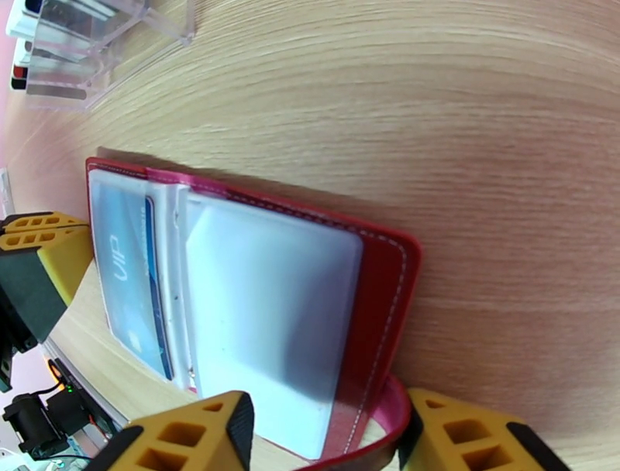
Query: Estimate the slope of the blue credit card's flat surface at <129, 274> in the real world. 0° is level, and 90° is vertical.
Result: 2 deg.
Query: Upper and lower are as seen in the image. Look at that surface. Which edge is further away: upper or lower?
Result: Lower.
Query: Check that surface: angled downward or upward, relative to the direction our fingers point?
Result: Up.
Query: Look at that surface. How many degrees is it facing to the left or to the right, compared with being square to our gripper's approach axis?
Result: 26 deg left.
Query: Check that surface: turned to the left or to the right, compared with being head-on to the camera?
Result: Left.
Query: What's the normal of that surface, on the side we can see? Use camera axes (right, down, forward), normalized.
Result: [-0.46, 0.22, -0.86]
